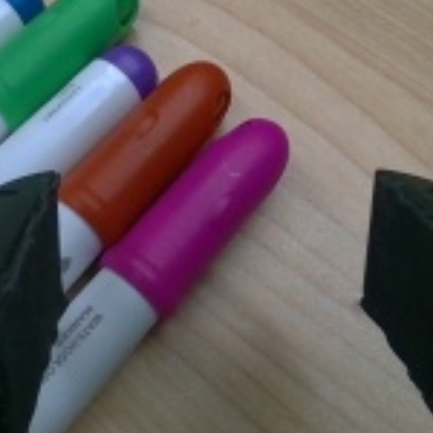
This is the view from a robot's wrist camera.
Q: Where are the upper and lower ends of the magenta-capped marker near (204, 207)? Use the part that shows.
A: (278, 125) and (129, 289)
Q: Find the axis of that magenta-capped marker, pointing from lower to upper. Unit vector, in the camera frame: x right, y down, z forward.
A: [0.62, -0.70, 0.36]
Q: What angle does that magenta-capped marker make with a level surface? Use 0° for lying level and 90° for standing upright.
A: 0°
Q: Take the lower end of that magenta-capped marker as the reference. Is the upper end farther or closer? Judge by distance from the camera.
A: farther
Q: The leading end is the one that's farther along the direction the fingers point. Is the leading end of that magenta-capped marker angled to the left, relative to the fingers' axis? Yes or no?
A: no
